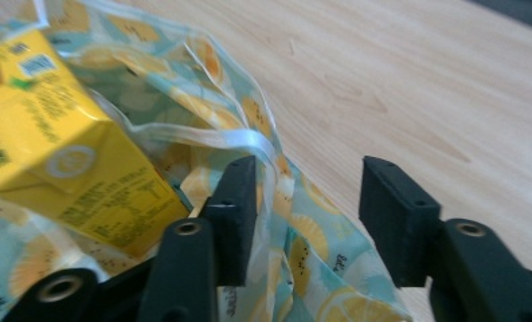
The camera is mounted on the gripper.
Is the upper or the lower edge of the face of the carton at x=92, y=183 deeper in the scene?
The lower edge

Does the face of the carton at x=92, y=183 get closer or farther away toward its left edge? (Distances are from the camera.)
Closer

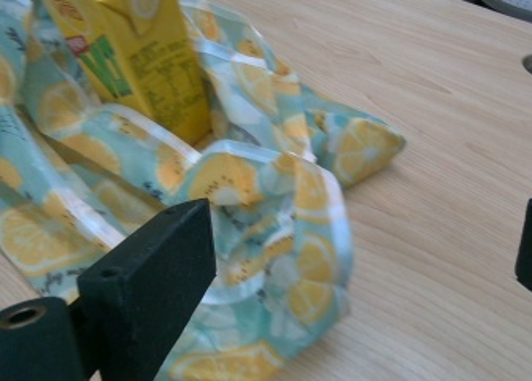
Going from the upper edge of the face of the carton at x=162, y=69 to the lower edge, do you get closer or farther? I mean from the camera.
Farther

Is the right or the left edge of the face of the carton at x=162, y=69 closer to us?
The left edge

